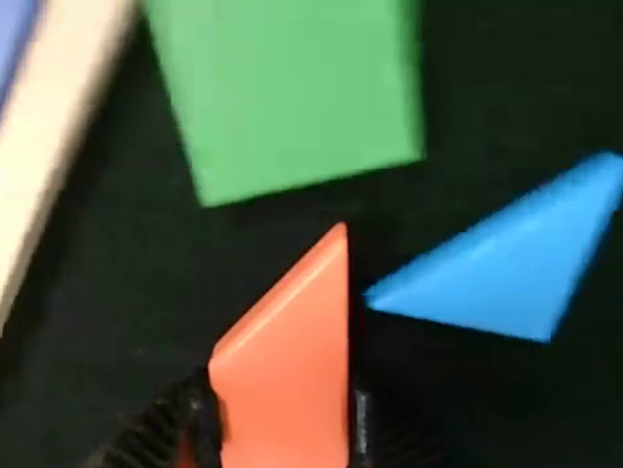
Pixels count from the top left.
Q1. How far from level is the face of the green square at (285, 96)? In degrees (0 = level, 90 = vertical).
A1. 1°.

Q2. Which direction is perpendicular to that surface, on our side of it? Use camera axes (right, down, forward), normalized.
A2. (0.02, 0.33, -0.95)

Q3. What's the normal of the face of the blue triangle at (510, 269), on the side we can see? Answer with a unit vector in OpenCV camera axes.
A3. (0.01, 0.32, -0.95)

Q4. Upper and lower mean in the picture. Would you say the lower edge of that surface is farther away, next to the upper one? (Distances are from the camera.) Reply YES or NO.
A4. YES

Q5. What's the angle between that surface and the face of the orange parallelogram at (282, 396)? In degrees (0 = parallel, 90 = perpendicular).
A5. 2°.

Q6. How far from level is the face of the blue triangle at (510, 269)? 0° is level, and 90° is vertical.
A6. 1°.

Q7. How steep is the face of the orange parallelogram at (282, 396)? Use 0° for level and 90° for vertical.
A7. 3°.

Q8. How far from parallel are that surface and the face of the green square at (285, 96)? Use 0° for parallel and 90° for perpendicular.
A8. 2°.

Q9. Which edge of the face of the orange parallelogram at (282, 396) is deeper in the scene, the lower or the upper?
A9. Lower.

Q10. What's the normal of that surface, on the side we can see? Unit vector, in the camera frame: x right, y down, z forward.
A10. (0.03, 0.36, -0.93)

